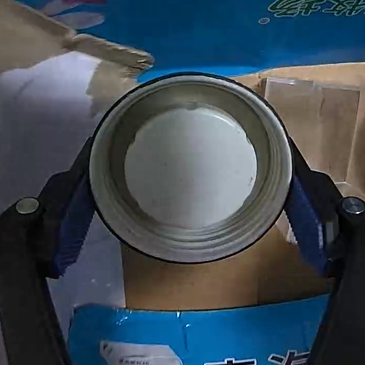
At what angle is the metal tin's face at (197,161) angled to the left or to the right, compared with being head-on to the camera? 0 degrees
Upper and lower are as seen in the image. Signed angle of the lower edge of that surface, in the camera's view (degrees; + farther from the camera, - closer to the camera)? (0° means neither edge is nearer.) 10
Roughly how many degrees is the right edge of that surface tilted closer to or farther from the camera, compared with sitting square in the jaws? 3 degrees closer
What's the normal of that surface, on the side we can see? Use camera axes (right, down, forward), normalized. x=-0.05, y=0.24, z=-0.97
